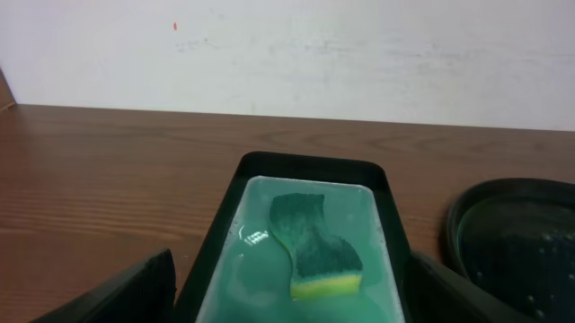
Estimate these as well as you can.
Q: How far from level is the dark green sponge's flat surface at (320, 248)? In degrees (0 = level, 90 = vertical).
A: 1°
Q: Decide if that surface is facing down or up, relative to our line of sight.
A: up
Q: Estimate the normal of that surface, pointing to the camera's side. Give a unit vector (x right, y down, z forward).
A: x=0.04, y=-0.84, z=-0.53
